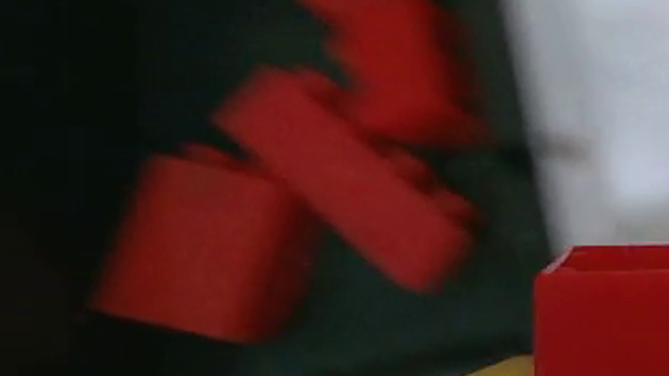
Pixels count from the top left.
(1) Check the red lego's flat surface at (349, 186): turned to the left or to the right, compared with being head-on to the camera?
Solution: Left.
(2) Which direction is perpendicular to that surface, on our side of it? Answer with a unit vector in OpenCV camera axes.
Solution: (-0.38, -0.06, -0.92)
